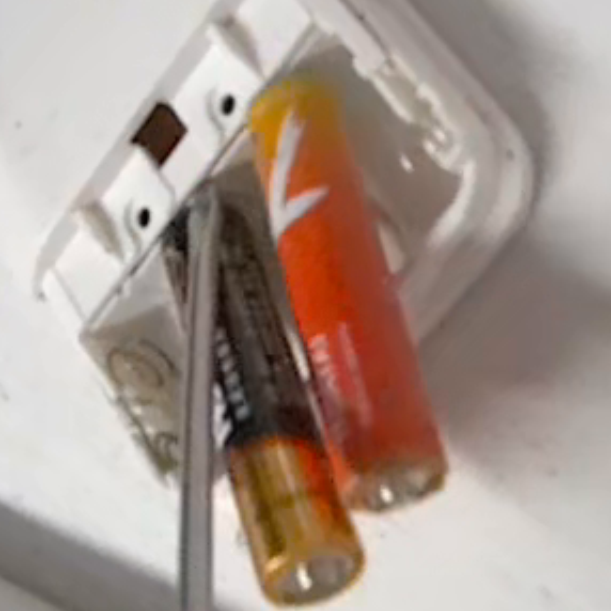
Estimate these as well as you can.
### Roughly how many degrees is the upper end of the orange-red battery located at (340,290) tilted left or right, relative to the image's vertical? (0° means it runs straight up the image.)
16° left

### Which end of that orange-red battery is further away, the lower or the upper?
The upper end

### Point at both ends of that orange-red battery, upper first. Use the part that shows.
(279,80) and (402,504)

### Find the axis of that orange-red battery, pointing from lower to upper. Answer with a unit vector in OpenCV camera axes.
x=-0.26, y=-0.89, z=0.38

